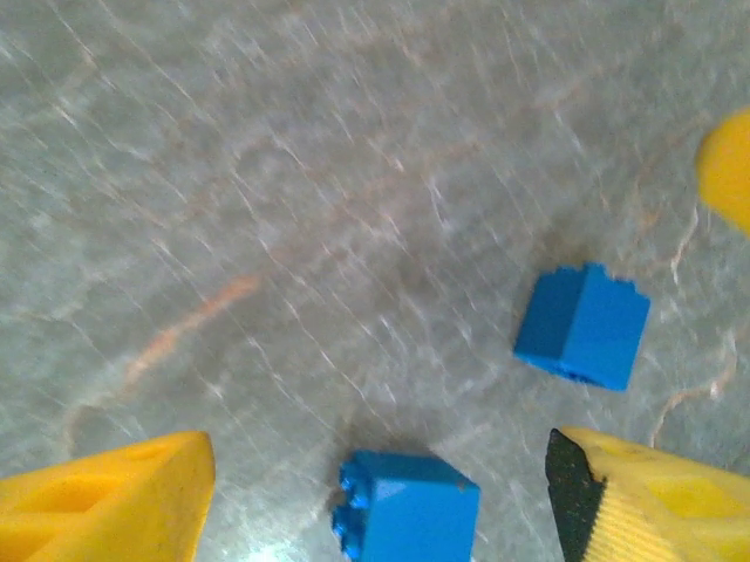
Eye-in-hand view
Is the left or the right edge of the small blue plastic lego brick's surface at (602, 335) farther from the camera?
right

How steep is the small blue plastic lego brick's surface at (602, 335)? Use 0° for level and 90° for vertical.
0°

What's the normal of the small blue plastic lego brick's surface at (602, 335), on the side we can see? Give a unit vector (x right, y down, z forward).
[0.27, -0.06, -0.96]

